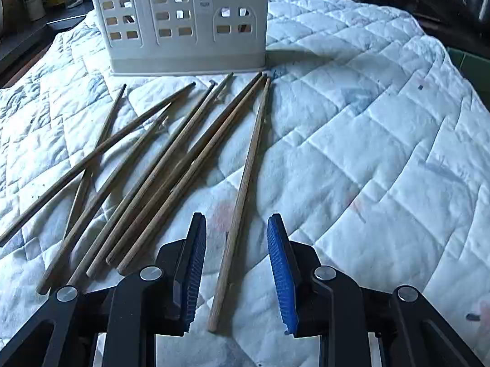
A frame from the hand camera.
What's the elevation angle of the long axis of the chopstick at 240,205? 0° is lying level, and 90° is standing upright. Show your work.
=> Ends: upper 268,77; lower 209,331
Axis, lower to upper (right, down, forward): (0.18, -0.79, 0.58)
Up: (0.00, -0.59, -0.81)
Result: 0 degrees
